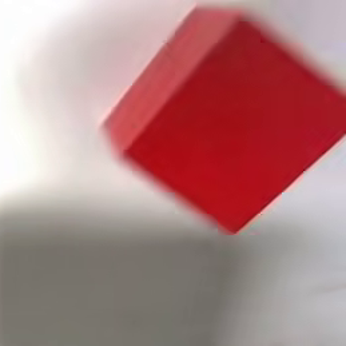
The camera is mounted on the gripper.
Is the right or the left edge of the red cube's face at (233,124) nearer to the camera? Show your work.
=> Normal (right, down, forward): [0.26, 0.32, -0.91]
Result: Left.
